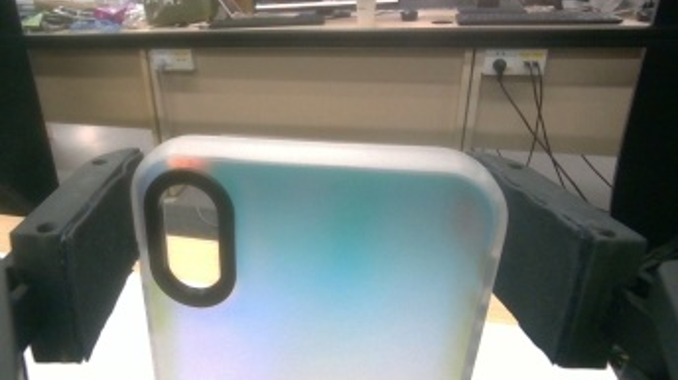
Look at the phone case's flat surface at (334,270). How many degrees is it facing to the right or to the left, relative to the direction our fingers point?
3 degrees left

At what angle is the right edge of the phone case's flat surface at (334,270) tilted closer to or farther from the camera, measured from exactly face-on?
7 degrees farther

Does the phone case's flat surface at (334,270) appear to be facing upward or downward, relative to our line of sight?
Down

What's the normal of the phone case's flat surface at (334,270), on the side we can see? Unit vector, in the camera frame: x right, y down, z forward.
(0.13, 0.37, -0.92)

